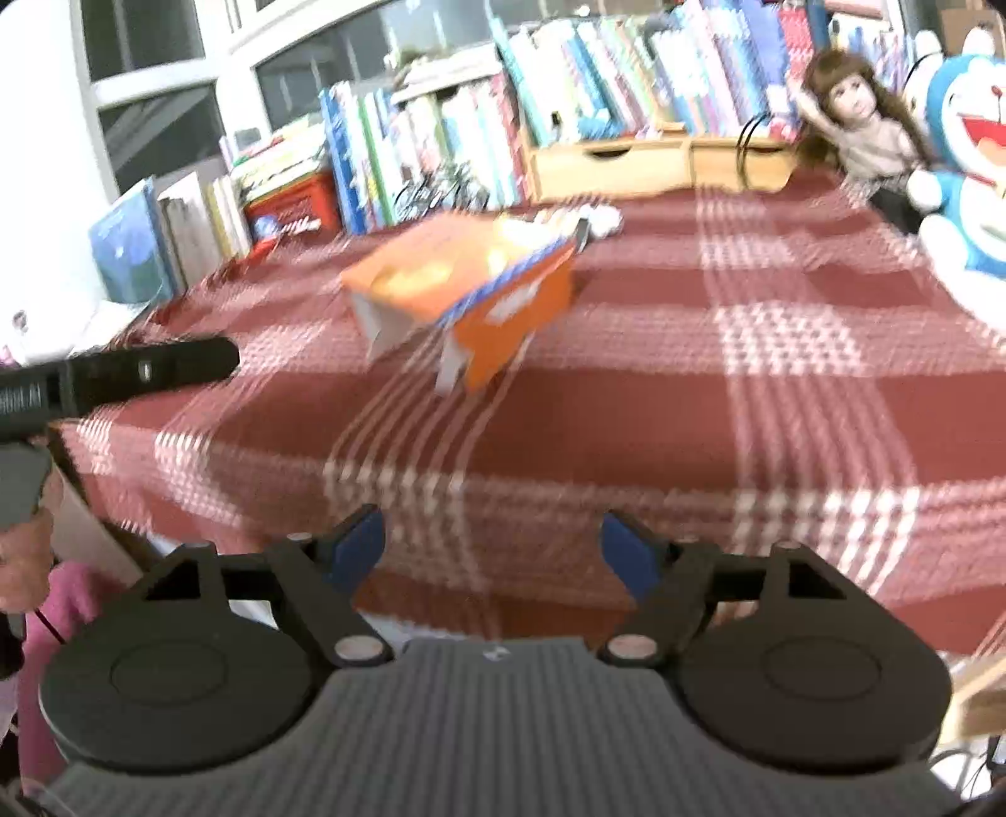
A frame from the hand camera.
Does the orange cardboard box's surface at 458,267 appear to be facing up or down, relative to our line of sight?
up
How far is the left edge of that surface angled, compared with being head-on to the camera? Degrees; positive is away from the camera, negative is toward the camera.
0
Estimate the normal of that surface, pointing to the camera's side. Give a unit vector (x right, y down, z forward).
(0.06, -0.69, -0.72)
